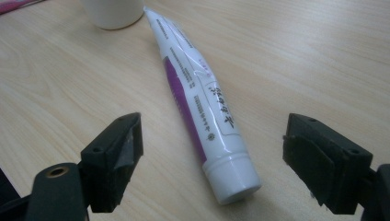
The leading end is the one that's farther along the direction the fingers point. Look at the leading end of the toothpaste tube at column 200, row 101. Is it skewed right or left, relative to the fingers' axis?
Left.
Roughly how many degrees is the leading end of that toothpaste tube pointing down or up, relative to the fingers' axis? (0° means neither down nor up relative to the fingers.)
39° up.
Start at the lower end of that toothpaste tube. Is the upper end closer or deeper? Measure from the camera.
Deeper.
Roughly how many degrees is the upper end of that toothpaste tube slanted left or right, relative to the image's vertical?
24° left.
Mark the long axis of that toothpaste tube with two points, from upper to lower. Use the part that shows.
column 156, row 2 and column 242, row 198
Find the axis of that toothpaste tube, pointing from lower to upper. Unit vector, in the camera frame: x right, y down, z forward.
x=-0.32, y=-0.79, z=0.52
